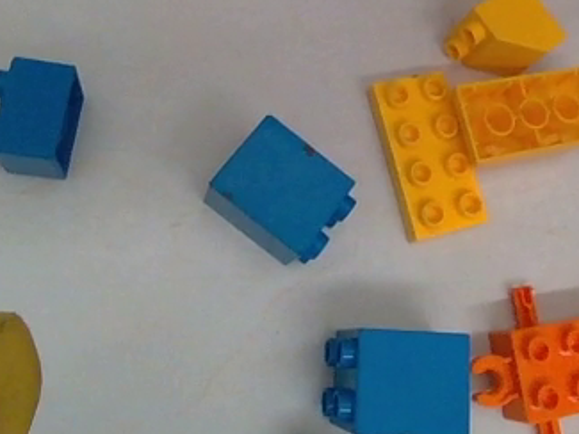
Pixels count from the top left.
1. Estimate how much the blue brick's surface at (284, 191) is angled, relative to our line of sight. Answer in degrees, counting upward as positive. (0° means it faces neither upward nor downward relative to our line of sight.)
10
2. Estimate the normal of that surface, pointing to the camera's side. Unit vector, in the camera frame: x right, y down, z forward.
[0.17, -0.14, -0.98]
